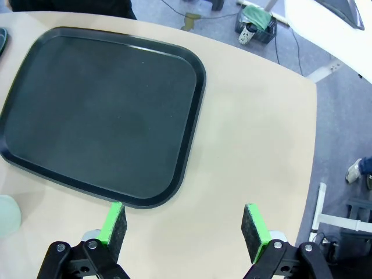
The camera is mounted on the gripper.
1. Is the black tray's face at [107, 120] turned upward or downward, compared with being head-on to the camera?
upward
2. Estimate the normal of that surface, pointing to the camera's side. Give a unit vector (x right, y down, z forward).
[0.13, -0.15, -0.98]
